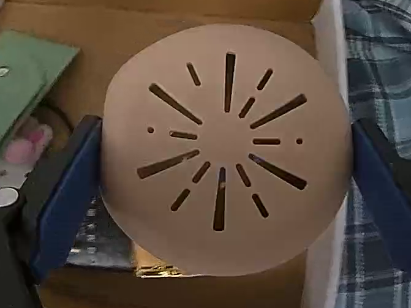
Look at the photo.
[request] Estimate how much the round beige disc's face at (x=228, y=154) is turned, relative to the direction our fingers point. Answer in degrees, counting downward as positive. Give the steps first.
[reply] Normal (right, down, forward): [-0.02, -0.14, -0.99]
Fingers: [0.04, -0.57, 0.82]
Result: -43
